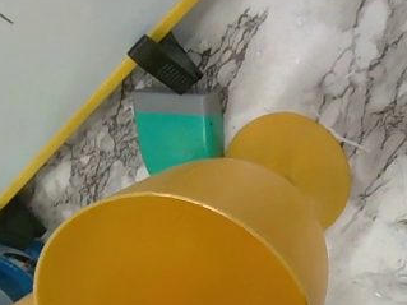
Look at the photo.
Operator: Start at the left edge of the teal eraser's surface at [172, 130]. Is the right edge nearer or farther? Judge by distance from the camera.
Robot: Nearer.
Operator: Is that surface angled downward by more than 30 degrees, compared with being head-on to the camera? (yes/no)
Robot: No.
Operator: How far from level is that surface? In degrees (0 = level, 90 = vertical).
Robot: 1 degree.
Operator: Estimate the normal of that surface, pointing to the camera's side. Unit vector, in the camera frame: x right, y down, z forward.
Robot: (-0.37, 0.26, -0.89)
